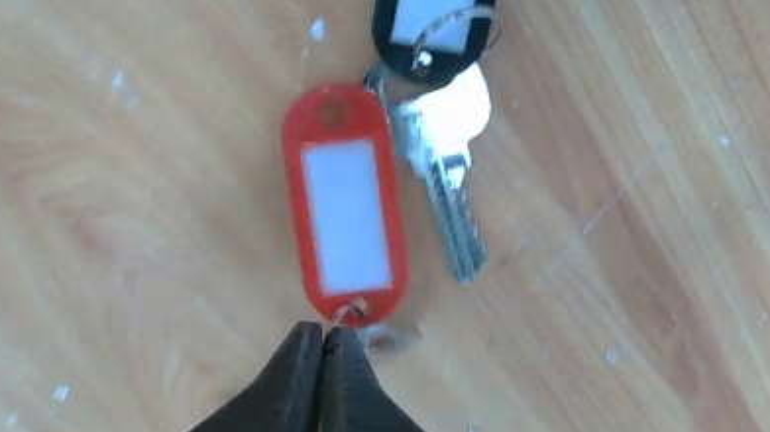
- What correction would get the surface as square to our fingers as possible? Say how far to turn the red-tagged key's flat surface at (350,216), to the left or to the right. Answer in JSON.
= {"turn": "left", "degrees": 1}
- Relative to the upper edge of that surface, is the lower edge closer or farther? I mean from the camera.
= Farther.
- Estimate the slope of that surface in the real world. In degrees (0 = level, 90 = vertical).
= 6 deg.
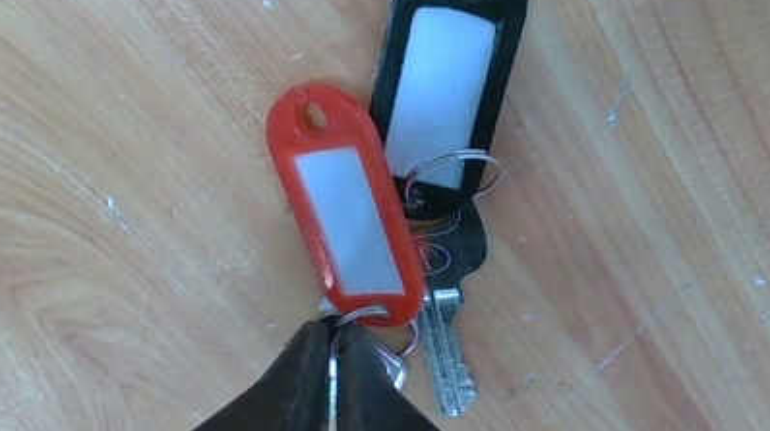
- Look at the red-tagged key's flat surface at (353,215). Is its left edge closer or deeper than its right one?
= Deeper.
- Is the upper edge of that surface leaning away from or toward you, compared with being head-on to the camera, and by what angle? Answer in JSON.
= {"direction": "toward", "degrees": 22}
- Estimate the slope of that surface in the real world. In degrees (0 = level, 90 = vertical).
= 5 deg.
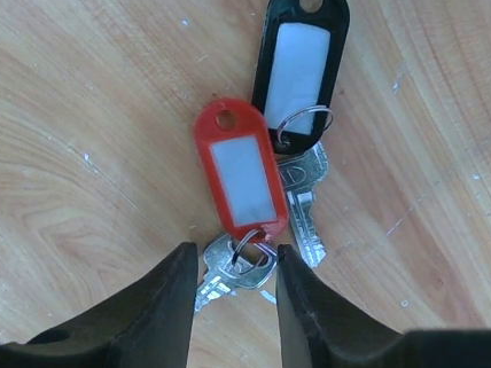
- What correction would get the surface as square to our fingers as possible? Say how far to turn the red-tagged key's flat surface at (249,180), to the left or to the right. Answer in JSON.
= {"turn": "left", "degrees": 3}
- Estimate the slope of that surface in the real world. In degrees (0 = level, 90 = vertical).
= 4 deg.
